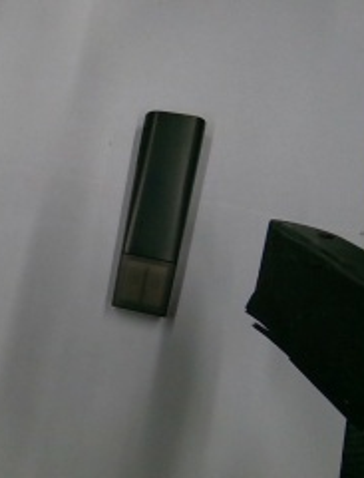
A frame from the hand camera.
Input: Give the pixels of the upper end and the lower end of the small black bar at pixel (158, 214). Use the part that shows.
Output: (179, 114) and (137, 311)
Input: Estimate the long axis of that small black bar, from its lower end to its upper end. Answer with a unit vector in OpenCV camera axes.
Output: (0.19, -0.96, 0.20)
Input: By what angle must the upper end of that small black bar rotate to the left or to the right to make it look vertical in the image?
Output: Turn it 12 deg left.
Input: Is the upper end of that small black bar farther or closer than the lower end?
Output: Farther.
